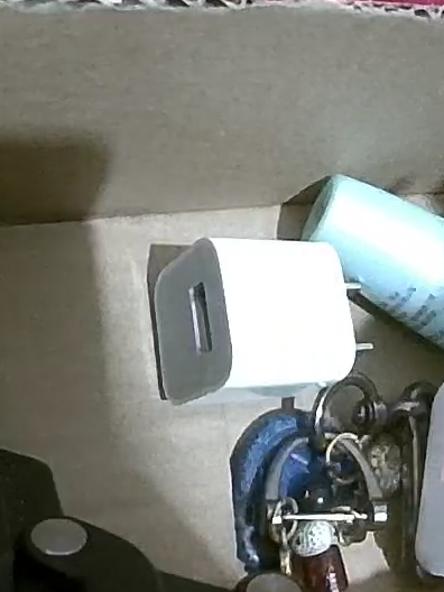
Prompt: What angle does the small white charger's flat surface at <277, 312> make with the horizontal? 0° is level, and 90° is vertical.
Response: 11°.

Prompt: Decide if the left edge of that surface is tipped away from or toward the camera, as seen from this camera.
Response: Toward.

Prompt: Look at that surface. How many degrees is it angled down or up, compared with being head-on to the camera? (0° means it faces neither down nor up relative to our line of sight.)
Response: Up by 20°.

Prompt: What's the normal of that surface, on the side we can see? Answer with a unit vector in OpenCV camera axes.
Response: [0.49, -0.30, -0.82]

